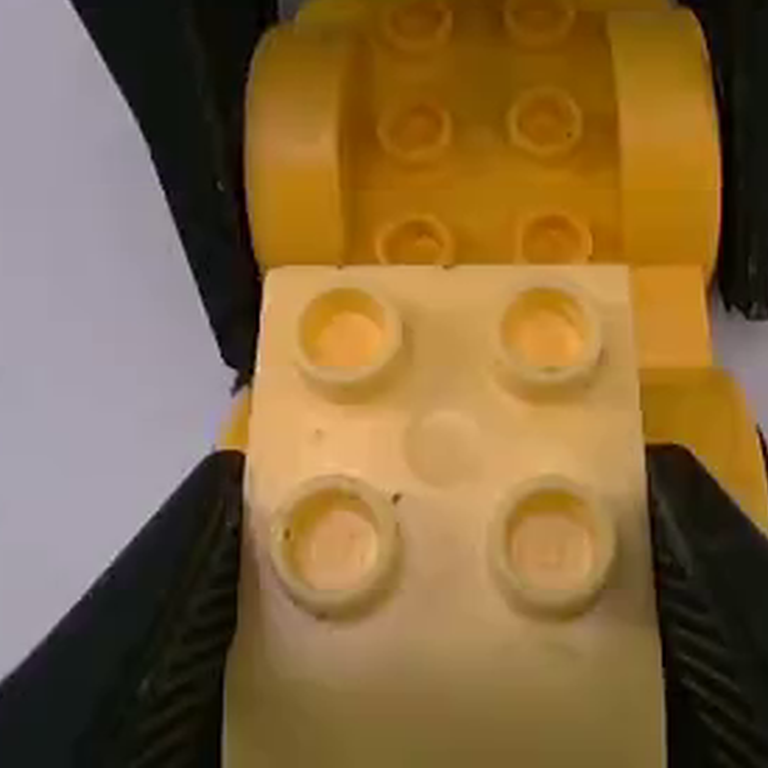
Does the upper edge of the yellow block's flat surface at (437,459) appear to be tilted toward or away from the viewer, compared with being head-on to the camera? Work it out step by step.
Normal (right, down, forward): x=-0.09, y=-0.31, z=-0.95
Result: Away
